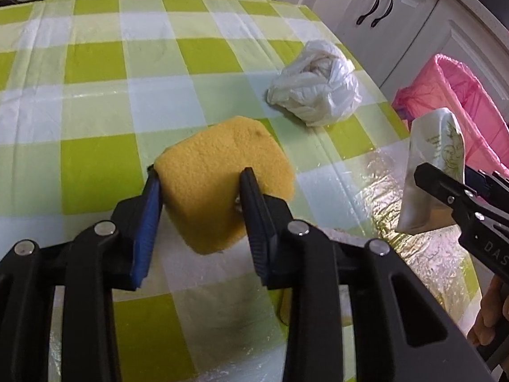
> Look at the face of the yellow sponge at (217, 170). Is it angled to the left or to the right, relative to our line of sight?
right
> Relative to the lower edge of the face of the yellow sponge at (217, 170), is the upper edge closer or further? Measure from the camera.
further
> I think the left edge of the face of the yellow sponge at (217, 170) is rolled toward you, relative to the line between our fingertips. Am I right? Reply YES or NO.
YES
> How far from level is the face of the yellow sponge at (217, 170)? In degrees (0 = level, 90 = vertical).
2°
